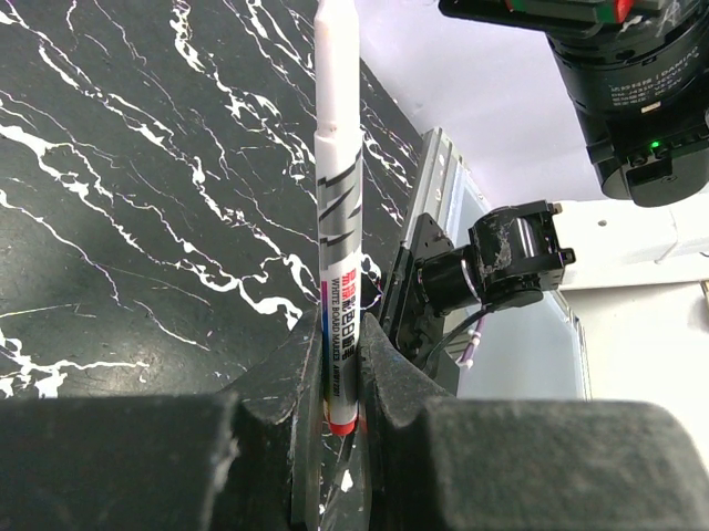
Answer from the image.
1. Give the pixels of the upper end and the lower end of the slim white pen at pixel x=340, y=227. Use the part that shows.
x=339, y=0 and x=341, y=435
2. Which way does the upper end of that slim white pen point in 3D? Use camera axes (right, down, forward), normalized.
[0.01, -0.86, -0.52]
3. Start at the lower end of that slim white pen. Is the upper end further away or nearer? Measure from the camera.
Nearer.
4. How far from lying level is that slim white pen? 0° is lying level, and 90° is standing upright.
36°.
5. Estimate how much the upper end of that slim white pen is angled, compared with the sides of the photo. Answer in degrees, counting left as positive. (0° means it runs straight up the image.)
0
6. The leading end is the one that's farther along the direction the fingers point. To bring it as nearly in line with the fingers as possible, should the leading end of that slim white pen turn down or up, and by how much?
Turn it 72° down.
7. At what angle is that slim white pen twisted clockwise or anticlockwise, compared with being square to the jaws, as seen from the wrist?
0°.
